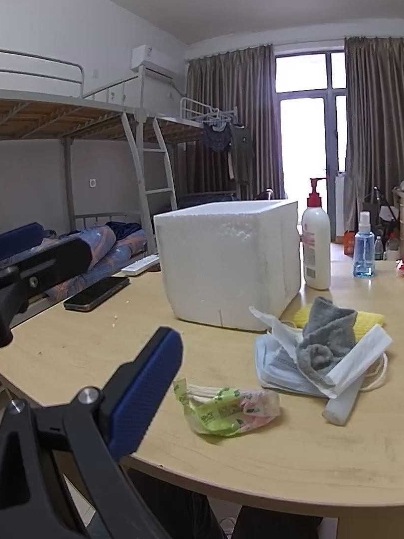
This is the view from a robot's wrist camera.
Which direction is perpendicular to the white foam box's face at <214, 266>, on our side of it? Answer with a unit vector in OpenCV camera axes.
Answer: (-0.54, 0.30, -0.79)
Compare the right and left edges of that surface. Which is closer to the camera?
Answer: right
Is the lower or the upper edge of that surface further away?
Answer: lower
